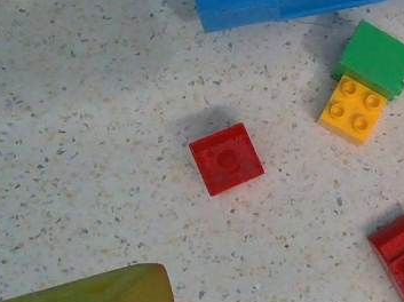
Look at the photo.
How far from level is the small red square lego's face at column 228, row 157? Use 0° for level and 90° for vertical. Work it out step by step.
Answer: Normal (right, down, forward): (-0.11, -0.07, -0.99)
Up: (-0.12, -0.12, -0.99)
Result: 3°.
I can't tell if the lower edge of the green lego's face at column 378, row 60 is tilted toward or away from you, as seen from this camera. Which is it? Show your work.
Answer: Normal (right, down, forward): (-0.13, -0.11, -0.99)
Result: Toward.
